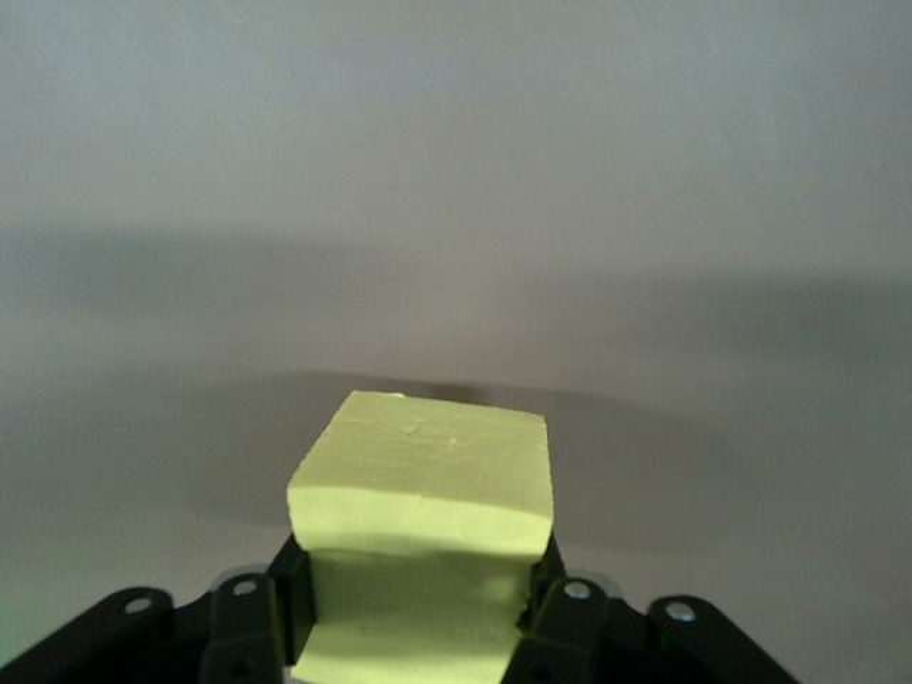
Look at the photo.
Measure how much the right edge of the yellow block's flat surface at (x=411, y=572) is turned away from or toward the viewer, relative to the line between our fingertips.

3° toward

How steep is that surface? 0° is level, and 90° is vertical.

5°

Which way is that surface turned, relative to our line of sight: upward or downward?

Down

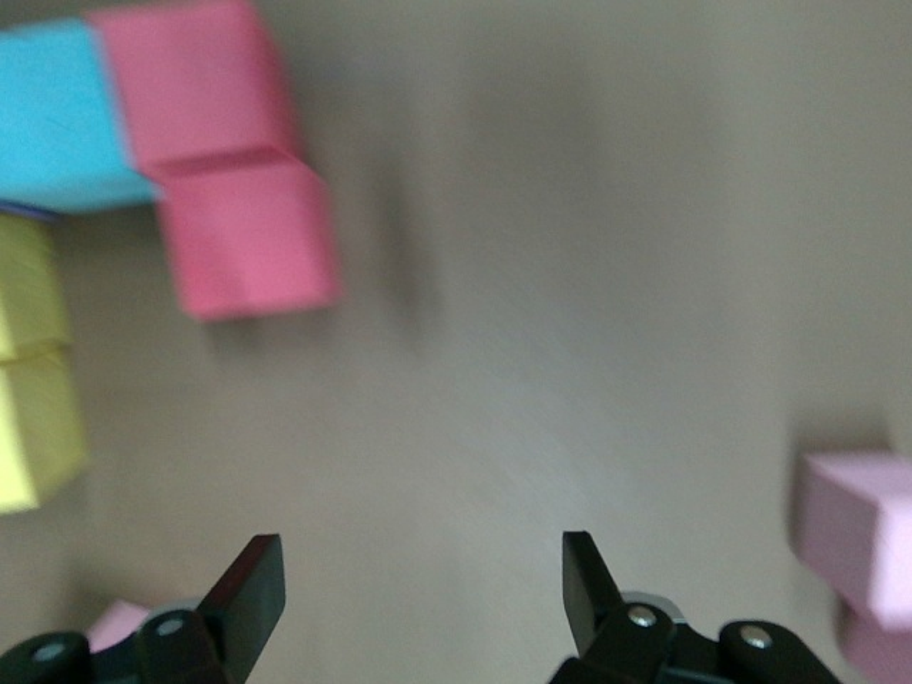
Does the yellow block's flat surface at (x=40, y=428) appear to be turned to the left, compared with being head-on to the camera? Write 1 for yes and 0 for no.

0

